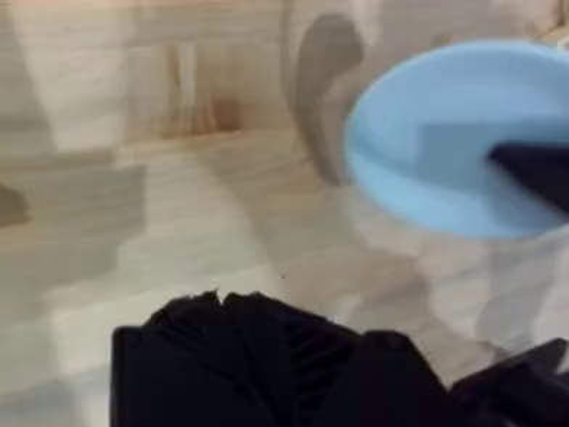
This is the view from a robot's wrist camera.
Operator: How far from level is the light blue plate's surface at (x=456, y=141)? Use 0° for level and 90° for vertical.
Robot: 61°
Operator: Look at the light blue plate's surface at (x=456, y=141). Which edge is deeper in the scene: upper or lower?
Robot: lower
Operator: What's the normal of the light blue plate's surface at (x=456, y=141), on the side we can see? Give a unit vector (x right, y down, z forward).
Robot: (-0.28, 0.70, -0.65)
